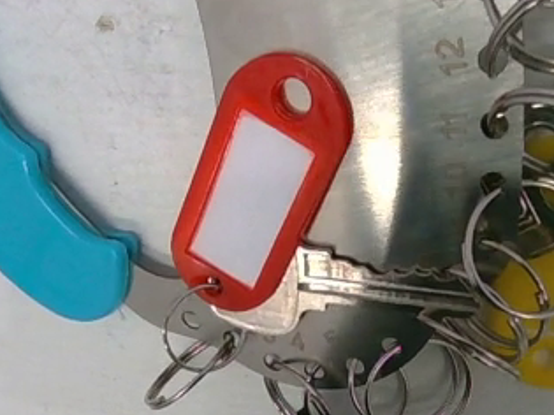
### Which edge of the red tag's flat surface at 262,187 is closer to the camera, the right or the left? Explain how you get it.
Normal (right, down, forward): x=-0.35, y=0.27, z=-0.90
Result: The right edge.

